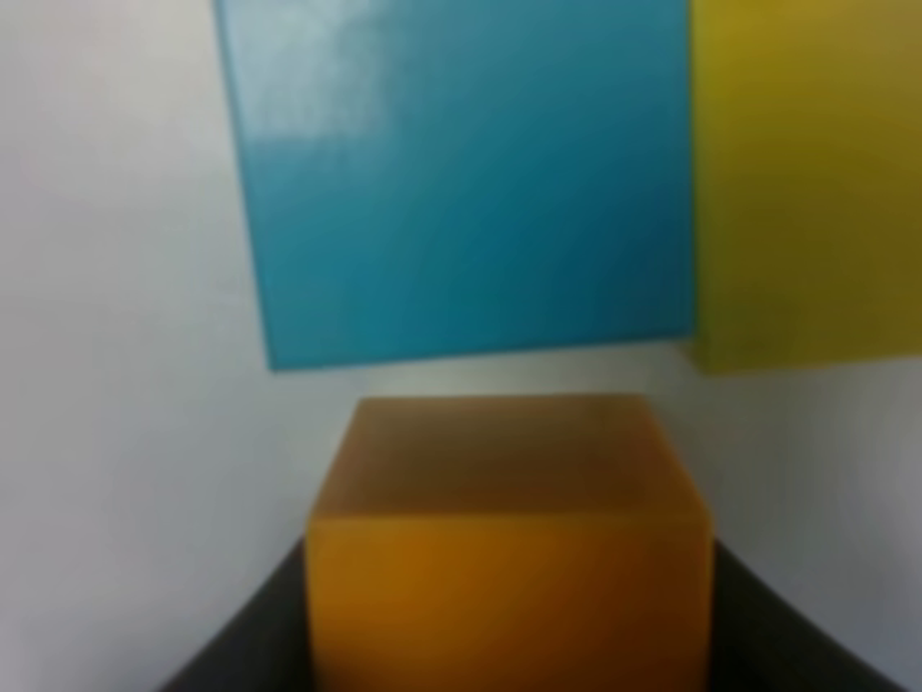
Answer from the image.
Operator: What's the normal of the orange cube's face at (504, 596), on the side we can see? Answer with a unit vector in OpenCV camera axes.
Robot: (0.00, 0.19, -0.98)
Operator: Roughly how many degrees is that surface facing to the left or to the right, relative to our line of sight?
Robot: To the right by 3°.
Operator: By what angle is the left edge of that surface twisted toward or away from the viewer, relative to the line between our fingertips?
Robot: Away from the viewer by 2°.
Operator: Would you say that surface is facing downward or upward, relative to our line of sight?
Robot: Downward.
